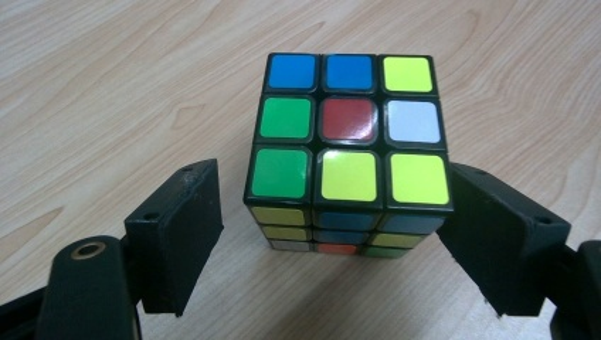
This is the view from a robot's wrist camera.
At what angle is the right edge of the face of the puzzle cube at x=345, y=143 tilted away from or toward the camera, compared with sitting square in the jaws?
2° toward
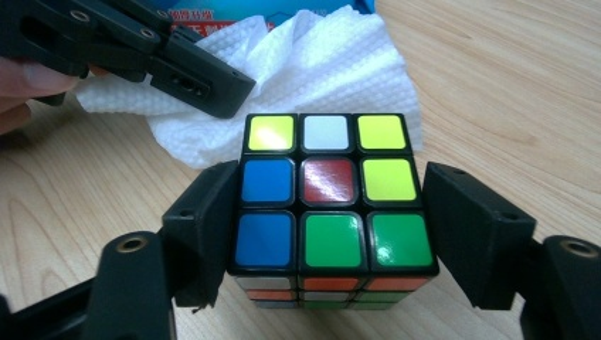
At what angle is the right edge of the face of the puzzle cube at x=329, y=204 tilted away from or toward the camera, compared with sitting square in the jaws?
2° toward
